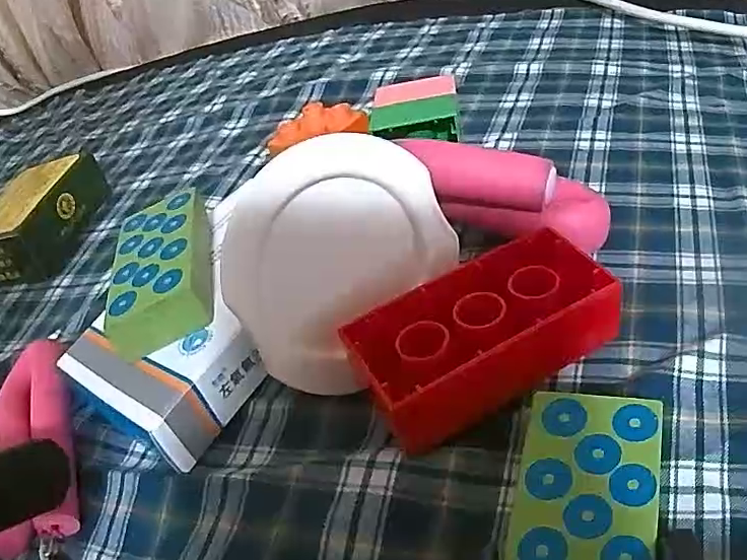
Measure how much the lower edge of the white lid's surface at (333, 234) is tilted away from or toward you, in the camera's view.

0°

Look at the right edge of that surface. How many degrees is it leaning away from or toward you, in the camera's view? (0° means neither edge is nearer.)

9° away

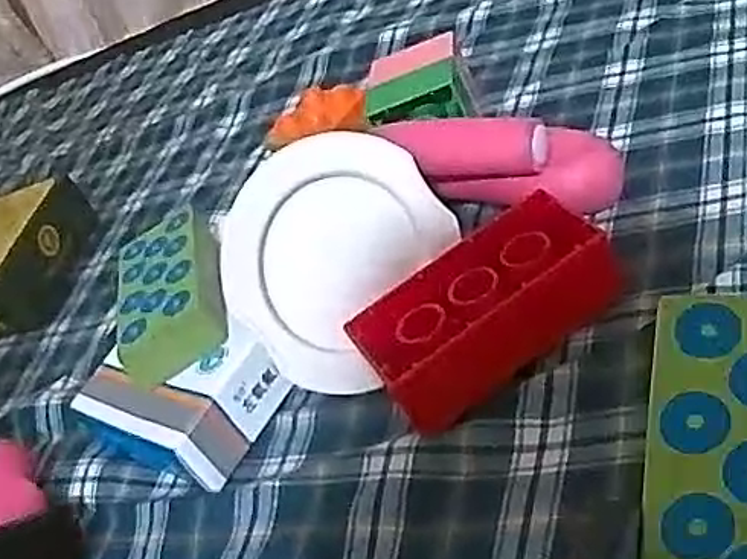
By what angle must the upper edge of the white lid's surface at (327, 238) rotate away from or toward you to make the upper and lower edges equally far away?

turn it 3° toward me

